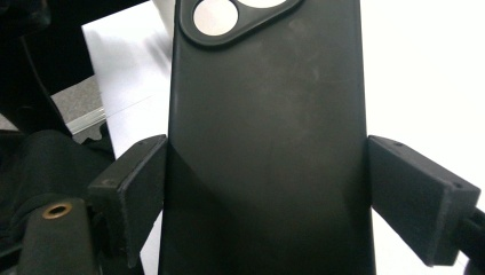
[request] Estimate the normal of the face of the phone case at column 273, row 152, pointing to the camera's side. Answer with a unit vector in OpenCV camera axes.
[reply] x=-0.01, y=-0.12, z=-0.99
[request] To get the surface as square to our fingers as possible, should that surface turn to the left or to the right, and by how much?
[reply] Turn it 1 degree to the right
